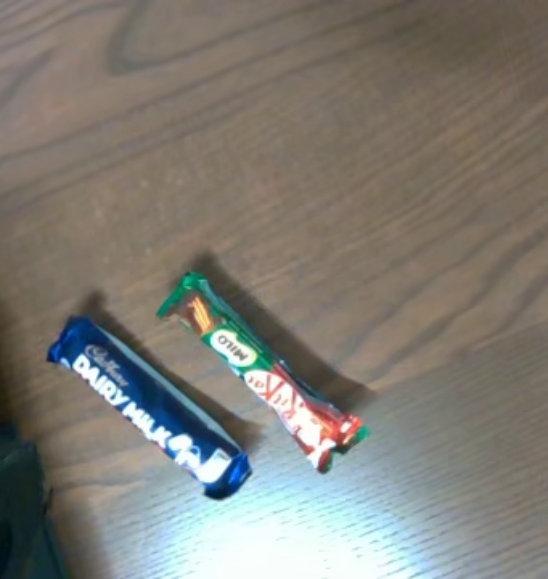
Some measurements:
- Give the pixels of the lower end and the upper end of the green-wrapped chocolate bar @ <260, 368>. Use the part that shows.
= <347, 456> and <176, 283>
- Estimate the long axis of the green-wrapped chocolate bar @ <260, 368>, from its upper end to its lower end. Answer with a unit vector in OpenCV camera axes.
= x=0.71, y=0.69, z=-0.16
